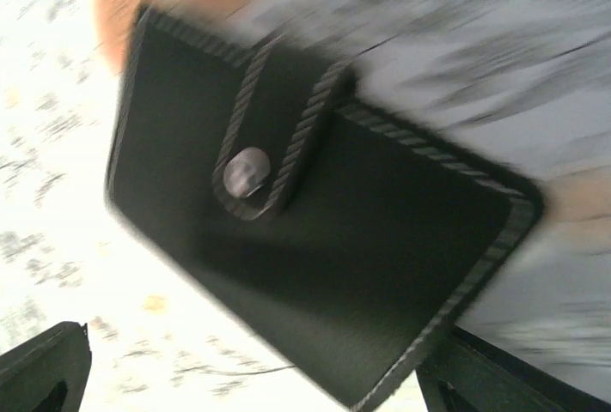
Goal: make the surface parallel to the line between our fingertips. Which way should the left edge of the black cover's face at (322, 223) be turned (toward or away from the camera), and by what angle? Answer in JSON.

{"turn": "toward", "degrees": 33}

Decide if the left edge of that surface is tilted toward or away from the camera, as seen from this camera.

away

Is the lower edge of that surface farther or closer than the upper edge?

farther

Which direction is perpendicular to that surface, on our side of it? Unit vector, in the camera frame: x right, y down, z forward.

x=-0.45, y=0.27, z=-0.85

